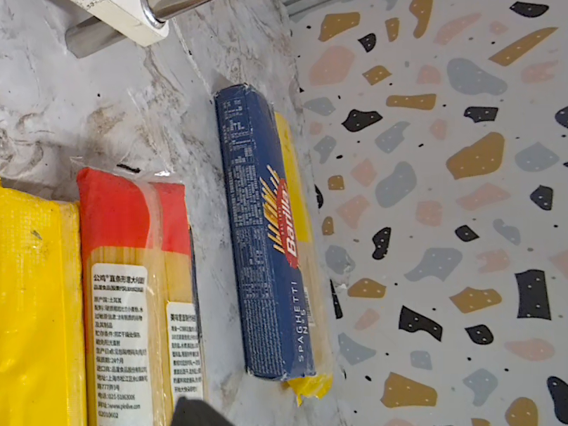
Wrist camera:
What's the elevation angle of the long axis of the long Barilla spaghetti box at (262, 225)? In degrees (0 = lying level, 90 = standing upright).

0°.

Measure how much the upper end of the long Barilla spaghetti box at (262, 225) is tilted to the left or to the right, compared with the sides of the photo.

8° to the left.

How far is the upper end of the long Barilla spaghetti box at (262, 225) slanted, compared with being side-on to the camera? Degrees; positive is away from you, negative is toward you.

8

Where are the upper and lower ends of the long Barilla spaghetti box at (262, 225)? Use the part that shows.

(242, 84) and (283, 380)

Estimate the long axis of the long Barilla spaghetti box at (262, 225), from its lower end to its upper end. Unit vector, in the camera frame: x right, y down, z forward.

[-0.11, -0.98, 0.15]

